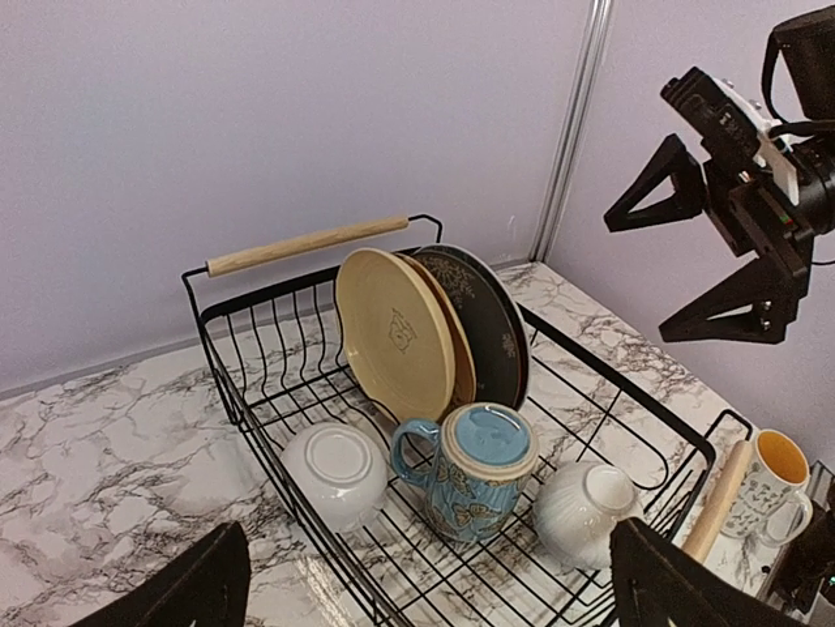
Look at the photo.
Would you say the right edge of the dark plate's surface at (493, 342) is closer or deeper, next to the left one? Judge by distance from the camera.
Closer
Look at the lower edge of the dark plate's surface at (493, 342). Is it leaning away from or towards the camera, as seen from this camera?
Away from the camera
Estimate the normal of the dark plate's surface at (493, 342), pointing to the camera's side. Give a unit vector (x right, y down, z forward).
(-0.69, 0.22, -0.69)
